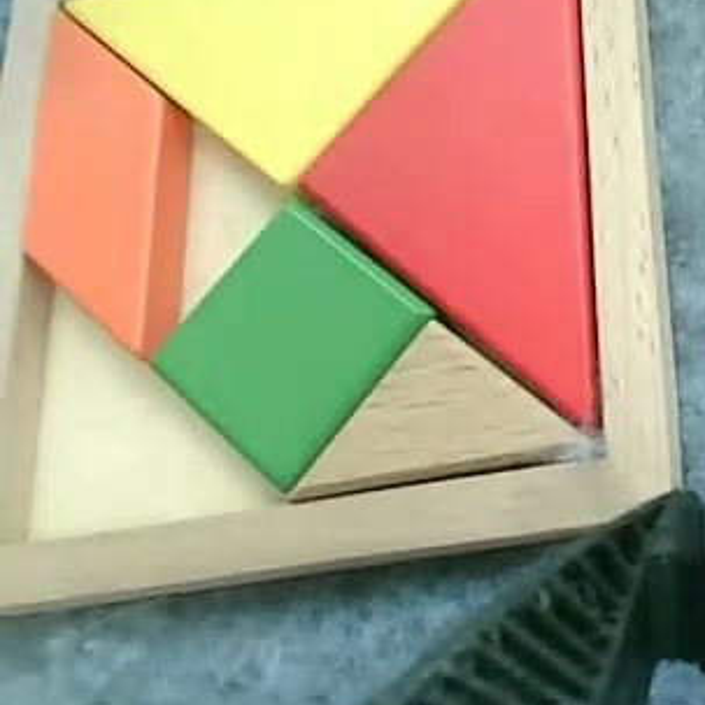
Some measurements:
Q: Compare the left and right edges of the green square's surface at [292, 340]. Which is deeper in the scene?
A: The left edge.
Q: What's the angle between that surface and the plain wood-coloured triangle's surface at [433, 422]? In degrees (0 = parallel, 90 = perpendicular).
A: 1°.
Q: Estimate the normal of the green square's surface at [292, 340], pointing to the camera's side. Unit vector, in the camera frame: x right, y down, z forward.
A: x=-0.52, y=-0.26, z=-0.81
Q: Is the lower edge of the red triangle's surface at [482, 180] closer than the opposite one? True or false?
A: True.
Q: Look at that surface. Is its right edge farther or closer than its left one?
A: Closer.
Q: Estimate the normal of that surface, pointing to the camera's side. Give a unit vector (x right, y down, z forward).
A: x=-0.50, y=-0.28, z=-0.82
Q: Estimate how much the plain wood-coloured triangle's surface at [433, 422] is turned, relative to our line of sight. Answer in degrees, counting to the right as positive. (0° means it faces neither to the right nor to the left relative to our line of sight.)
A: -28
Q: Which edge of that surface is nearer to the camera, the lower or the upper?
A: The lower edge.
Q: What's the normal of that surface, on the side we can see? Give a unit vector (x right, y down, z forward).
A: x=-0.51, y=-0.25, z=-0.82
